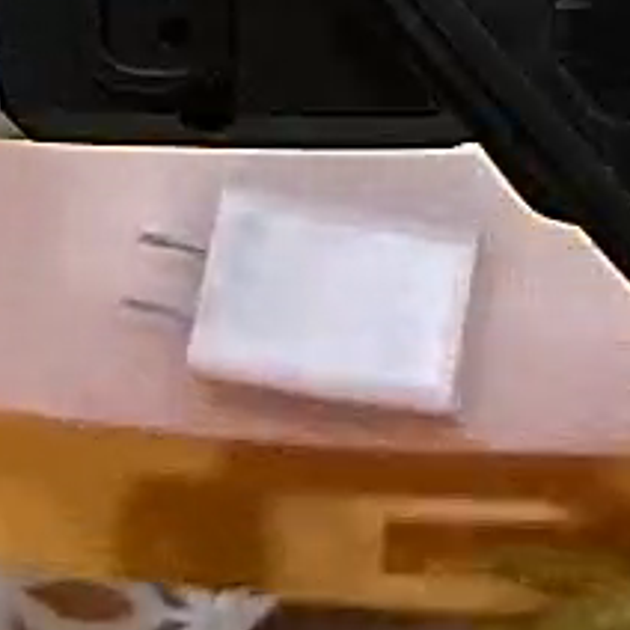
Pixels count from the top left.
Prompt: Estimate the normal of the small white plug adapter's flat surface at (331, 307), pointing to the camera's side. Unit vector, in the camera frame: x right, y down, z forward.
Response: (-0.14, -0.11, -0.98)

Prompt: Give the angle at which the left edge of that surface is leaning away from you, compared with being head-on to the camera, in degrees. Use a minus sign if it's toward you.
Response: 8

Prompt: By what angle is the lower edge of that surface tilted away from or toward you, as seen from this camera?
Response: Toward by 7 deg.

